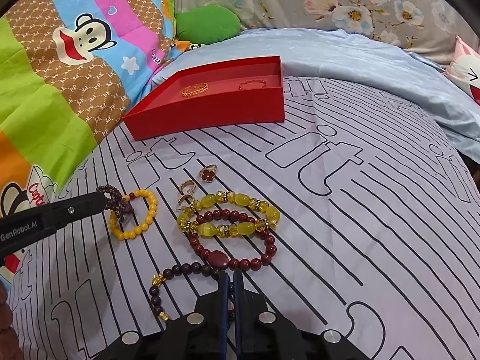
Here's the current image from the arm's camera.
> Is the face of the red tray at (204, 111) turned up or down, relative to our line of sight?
down
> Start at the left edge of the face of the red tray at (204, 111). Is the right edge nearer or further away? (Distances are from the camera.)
nearer
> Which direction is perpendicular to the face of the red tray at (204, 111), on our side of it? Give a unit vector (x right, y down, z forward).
x=-0.14, y=0.73, z=-0.67
